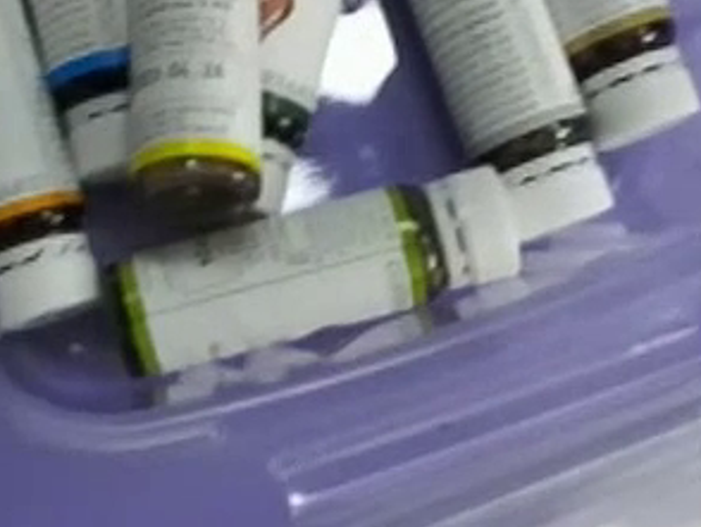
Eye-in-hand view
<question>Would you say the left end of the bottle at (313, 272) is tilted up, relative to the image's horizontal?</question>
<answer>no</answer>
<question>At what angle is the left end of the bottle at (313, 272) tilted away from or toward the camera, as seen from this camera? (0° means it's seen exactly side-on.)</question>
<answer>toward the camera by 3 degrees</answer>
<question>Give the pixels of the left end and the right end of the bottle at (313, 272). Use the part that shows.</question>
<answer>(117, 326) and (517, 216)</answer>
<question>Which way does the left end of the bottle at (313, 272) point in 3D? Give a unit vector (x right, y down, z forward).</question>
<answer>[-0.96, 0.26, -0.08]</answer>
